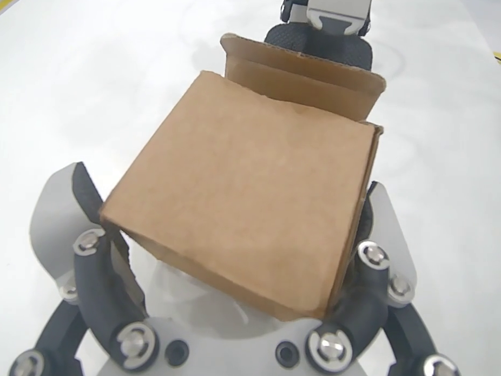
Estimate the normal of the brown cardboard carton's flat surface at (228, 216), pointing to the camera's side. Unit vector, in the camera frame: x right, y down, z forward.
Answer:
(0.10, -0.46, -0.88)
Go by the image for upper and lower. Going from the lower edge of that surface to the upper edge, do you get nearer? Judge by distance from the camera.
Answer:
Nope
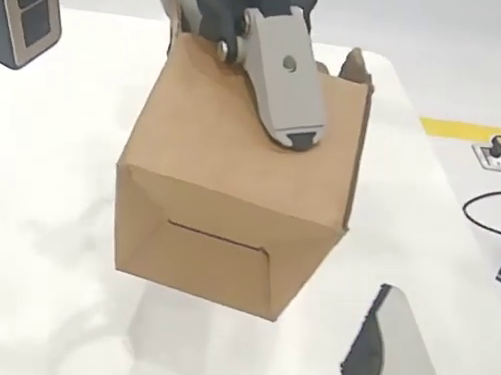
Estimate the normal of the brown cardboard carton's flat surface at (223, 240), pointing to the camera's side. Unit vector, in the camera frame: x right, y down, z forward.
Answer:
(-0.21, 0.70, -0.68)
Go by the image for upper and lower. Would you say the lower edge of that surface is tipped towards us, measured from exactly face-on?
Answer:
Nope
